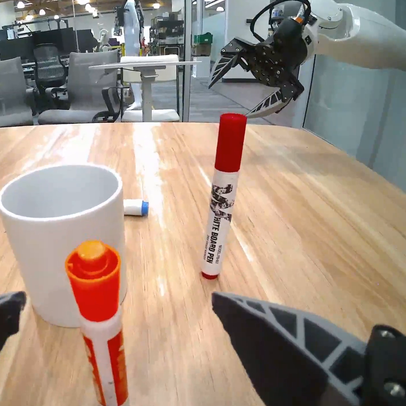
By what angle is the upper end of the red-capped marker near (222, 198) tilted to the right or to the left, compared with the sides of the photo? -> To the right by 8°
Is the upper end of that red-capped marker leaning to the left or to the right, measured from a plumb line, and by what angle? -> To the left by 1°
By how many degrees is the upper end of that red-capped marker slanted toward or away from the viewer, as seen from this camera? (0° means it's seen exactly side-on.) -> Toward the viewer by 28°
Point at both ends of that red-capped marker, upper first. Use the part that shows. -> (233, 113) and (209, 279)
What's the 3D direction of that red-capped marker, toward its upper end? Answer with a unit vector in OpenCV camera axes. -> [0.09, -0.89, -0.46]
